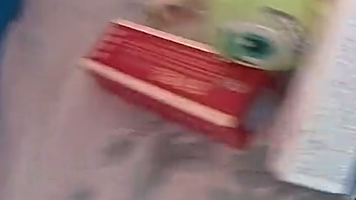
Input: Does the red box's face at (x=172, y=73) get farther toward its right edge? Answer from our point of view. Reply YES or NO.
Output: NO
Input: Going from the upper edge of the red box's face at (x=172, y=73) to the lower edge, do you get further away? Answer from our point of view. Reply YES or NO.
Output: NO
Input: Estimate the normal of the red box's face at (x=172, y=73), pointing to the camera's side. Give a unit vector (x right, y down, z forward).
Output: (-0.45, -0.55, -0.70)
